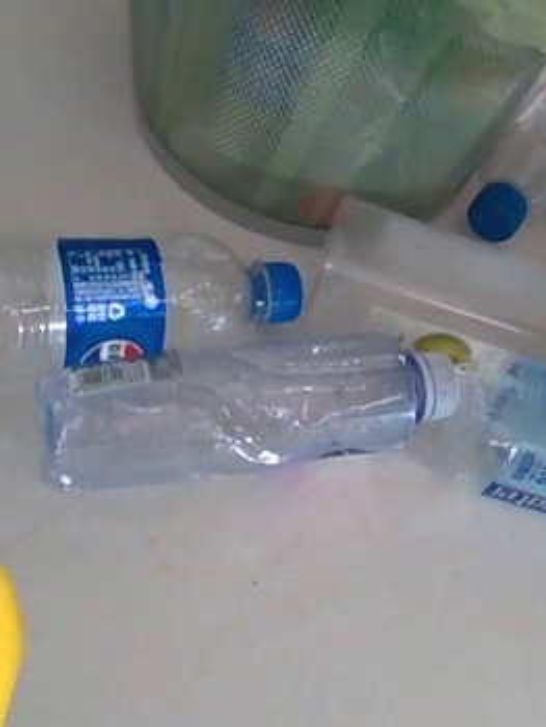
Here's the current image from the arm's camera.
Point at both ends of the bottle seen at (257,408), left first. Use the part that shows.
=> (41,433) and (460,385)
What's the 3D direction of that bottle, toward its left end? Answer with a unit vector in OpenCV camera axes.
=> [-0.95, 0.08, -0.30]
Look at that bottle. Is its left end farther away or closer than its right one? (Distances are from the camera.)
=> Closer.
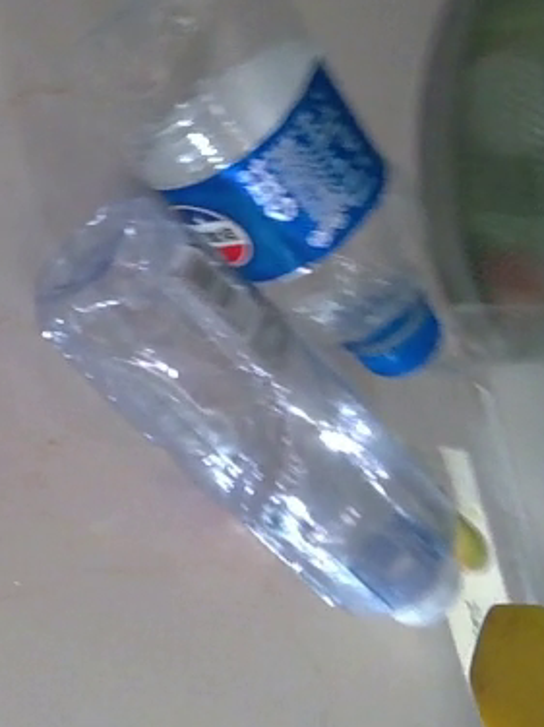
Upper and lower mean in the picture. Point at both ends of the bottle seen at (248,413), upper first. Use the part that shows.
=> (75,234) and (443,615)
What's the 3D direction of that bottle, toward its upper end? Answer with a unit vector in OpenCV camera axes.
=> [-0.54, -0.61, -0.58]
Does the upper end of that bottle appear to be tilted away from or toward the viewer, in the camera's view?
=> Toward the viewer.
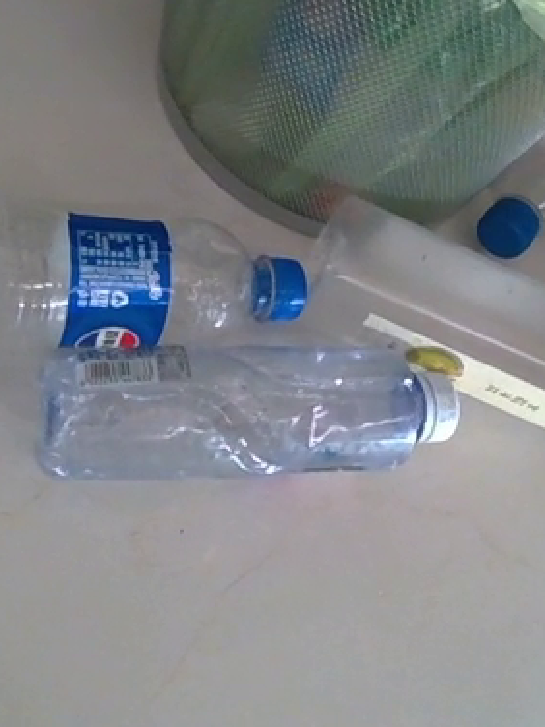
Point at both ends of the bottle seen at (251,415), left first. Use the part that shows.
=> (38,421) and (458,408)
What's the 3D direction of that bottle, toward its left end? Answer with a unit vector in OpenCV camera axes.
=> [-0.94, 0.01, -0.34]
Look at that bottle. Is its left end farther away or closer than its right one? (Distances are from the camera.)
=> Closer.
